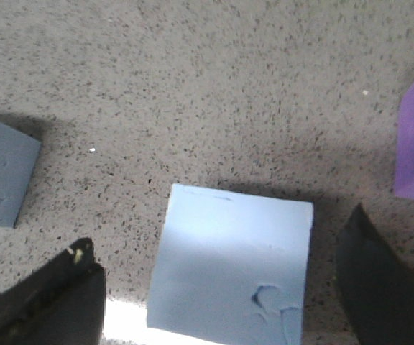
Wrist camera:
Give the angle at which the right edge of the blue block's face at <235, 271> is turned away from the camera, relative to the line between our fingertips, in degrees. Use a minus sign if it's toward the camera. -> -8
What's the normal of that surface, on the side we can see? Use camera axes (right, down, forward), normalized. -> (-0.17, -0.26, -0.95)
